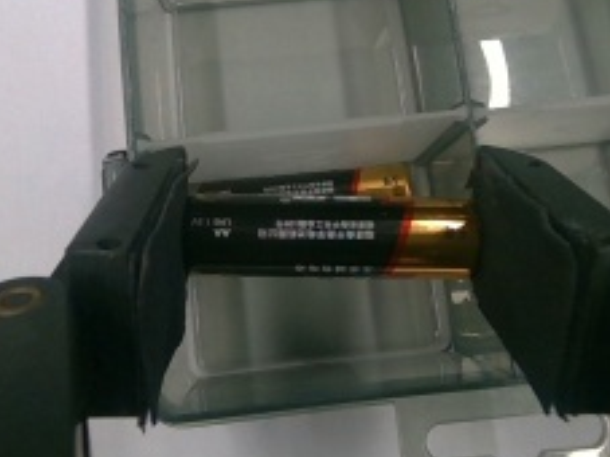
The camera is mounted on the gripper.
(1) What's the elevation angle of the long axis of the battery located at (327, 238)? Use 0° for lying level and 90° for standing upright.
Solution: 0°
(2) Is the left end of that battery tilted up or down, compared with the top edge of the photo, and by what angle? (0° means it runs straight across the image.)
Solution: 0°
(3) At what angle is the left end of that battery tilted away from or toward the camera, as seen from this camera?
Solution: 5° toward
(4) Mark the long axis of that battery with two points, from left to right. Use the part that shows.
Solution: (183, 237) and (477, 238)
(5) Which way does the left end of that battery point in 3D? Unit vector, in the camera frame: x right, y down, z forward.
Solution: x=-1.00, y=0.00, z=-0.04
